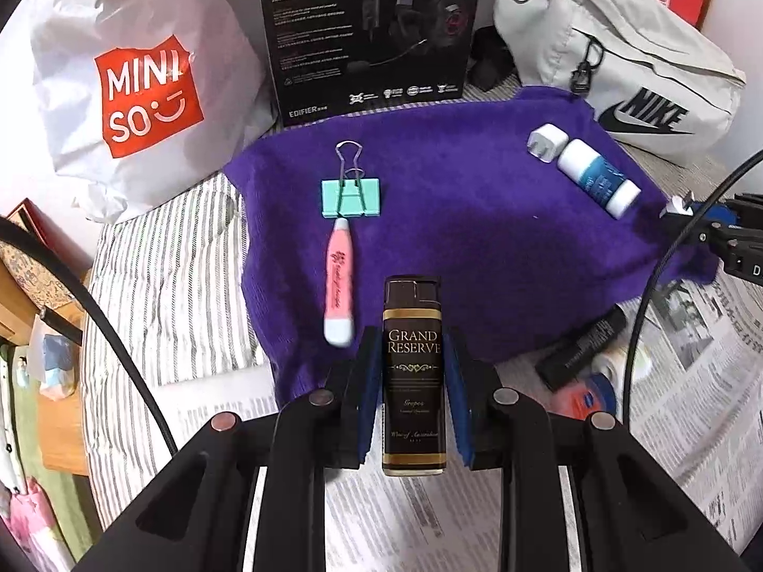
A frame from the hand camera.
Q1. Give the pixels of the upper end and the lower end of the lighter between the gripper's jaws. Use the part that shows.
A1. <412, 276> and <415, 476>

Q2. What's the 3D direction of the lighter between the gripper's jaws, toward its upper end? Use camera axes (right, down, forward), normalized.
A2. (0.02, -0.95, 0.32)

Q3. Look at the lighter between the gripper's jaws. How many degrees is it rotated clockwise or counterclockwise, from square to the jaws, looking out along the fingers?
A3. 1° counterclockwise

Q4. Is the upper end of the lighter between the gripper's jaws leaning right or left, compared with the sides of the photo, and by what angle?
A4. 1° left

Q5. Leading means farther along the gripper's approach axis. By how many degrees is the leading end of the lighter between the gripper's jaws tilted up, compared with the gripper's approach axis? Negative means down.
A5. 50

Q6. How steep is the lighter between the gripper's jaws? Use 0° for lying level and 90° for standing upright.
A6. 8°

